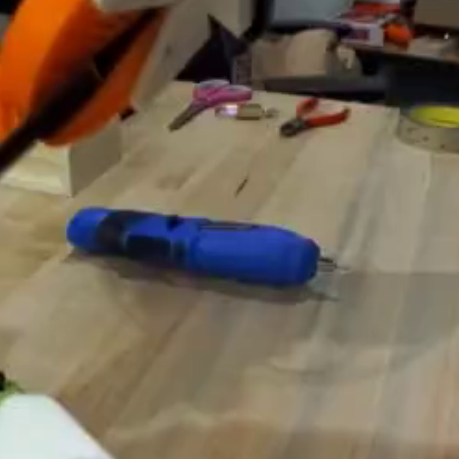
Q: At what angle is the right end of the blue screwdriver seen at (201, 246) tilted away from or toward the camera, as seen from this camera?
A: 17 deg toward the camera
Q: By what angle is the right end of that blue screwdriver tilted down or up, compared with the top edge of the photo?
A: 10 deg down
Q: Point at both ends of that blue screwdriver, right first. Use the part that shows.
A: (335, 269) and (68, 223)
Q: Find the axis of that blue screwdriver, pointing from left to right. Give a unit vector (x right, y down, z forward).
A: (0.95, 0.16, -0.25)
